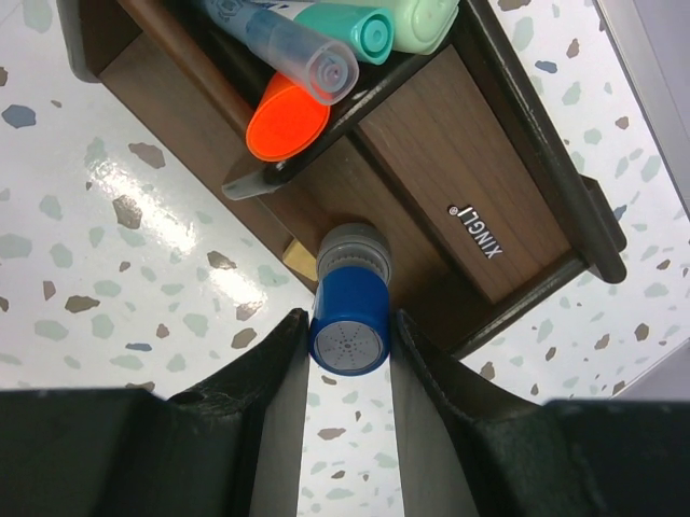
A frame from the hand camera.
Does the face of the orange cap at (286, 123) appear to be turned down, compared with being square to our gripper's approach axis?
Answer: No
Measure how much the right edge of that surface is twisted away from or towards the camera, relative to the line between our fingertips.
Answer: Away by 2 deg
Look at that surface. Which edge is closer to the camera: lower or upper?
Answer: Upper
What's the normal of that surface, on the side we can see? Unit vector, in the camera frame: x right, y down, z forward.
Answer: (0.02, 0.62, -0.78)
